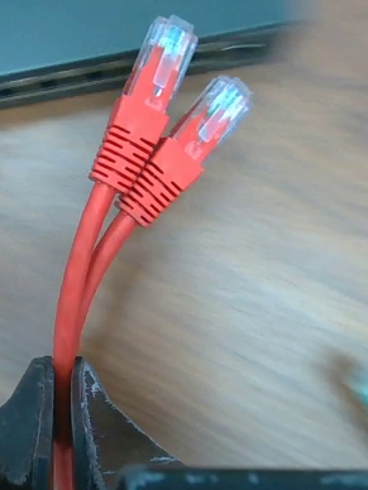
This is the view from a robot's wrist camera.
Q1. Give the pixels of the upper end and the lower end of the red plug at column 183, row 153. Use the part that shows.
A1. column 239, row 80 and column 132, row 218

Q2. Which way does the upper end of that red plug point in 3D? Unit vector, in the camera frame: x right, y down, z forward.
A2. x=0.62, y=-0.78, z=0.01

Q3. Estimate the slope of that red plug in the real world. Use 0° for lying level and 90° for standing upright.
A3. 6 degrees.

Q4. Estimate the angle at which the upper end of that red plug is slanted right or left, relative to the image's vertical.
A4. Right by 38 degrees.

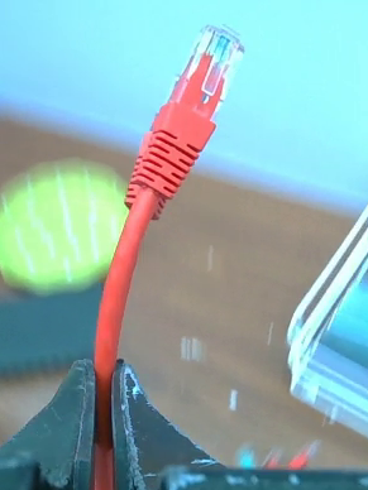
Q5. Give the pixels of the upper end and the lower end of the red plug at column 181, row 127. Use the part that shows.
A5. column 232, row 32 and column 137, row 211

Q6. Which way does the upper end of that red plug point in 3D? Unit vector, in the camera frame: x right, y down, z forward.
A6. x=0.48, y=-0.88, z=0.01

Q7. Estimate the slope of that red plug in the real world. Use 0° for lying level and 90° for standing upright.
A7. 34 degrees.

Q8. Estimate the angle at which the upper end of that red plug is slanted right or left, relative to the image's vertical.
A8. Right by 28 degrees.

